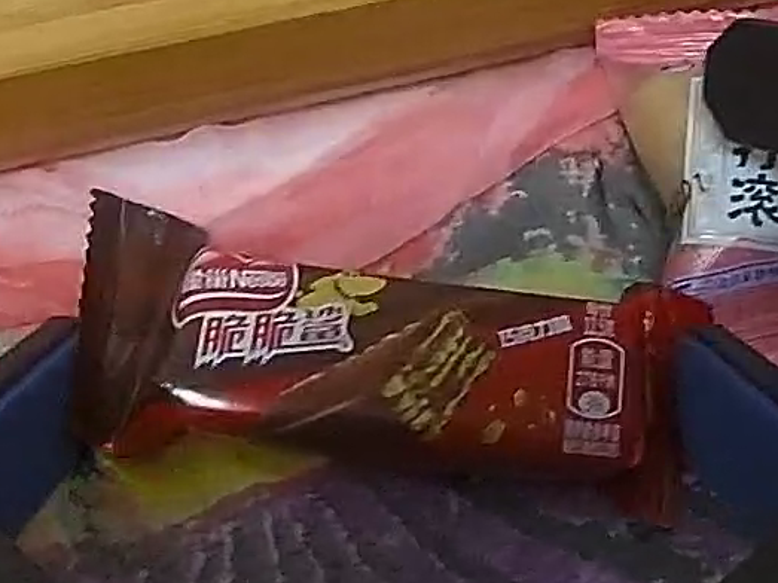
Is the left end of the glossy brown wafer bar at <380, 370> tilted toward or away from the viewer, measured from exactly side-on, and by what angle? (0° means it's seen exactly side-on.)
2° away.
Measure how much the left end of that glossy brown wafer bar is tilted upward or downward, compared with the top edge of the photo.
8° up.
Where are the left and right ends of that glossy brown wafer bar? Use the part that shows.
<77, 318> and <686, 405>
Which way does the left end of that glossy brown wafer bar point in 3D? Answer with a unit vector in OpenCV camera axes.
x=-0.99, y=-0.14, z=0.03
